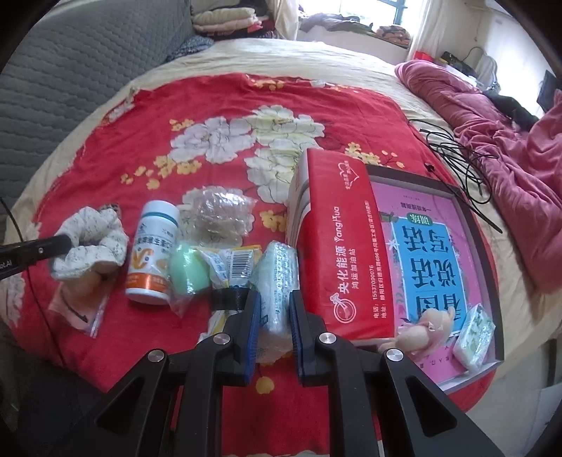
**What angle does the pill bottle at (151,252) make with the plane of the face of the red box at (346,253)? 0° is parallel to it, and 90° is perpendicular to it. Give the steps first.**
Ends: upper (164,201); lower (143,304)
Axis, lower to upper (right, down, forward): [-0.07, -0.84, 0.53]
Other normal: [0.14, -0.52, -0.84]
Result: 2 degrees

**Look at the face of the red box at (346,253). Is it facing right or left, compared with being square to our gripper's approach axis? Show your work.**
Normal (right, down, forward): [0.14, -0.52, -0.84]
Fingers: [-0.02, -0.20, 0.98]
Result: right

